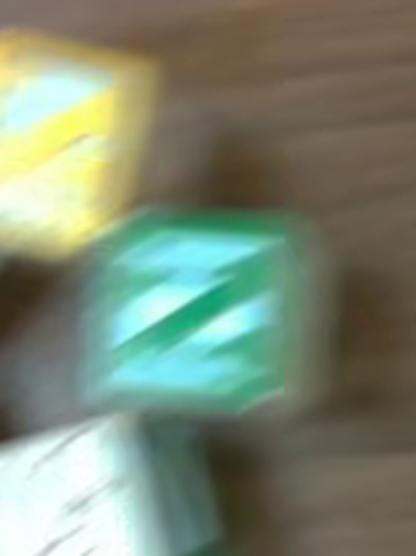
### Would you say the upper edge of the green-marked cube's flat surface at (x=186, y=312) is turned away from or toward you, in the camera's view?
away

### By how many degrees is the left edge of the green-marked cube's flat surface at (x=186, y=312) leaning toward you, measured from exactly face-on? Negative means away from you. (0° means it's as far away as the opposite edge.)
-20

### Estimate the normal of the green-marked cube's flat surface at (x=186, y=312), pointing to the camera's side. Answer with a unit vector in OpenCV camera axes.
[-0.31, -0.18, -0.93]

